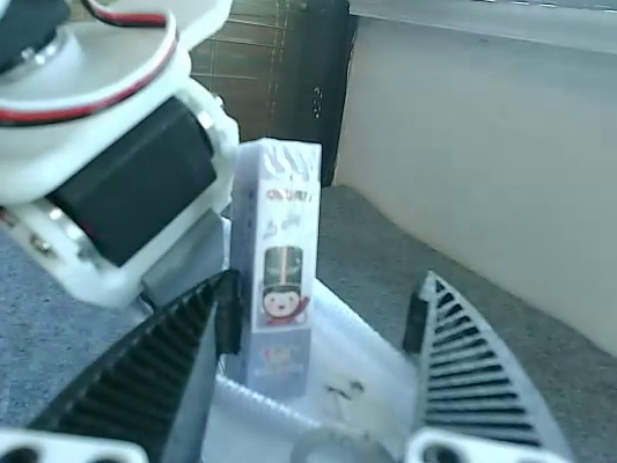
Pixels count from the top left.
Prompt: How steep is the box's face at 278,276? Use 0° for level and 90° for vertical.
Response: 72°

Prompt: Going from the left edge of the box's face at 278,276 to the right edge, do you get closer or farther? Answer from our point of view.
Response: farther

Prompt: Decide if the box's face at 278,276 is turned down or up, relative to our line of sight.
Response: down

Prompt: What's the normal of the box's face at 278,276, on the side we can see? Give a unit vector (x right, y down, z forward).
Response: (0.48, 0.17, -0.86)

